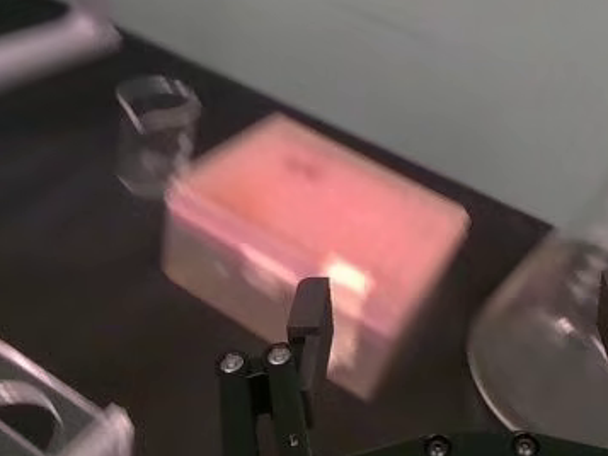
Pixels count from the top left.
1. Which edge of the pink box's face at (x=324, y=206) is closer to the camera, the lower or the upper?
Lower.
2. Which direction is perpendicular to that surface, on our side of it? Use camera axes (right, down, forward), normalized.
[0.17, -0.71, -0.69]
